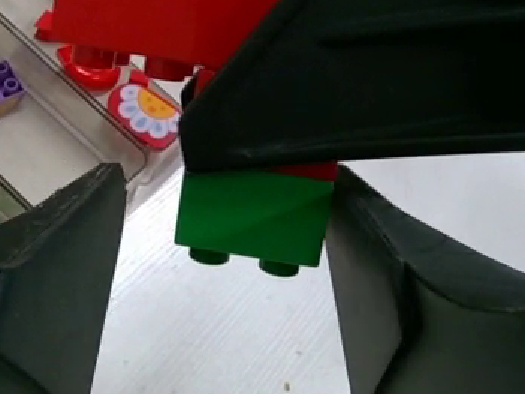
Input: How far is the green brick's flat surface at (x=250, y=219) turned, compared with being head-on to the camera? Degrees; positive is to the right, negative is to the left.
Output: -1
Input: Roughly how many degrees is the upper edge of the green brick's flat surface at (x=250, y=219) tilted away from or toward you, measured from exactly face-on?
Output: 18° toward
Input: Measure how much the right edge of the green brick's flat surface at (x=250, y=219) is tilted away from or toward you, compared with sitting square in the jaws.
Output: 2° toward
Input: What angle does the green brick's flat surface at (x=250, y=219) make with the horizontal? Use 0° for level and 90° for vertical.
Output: 41°
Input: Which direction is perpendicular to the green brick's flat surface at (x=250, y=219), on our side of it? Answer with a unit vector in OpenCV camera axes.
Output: (0.00, 0.27, -0.96)
